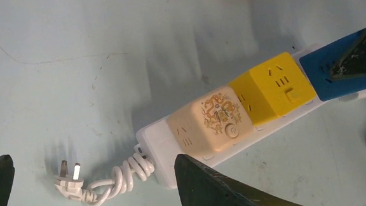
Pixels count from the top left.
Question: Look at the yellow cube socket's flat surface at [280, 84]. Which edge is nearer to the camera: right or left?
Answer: left

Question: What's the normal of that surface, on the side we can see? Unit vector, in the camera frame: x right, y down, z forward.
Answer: x=0.41, y=-0.32, z=-0.85

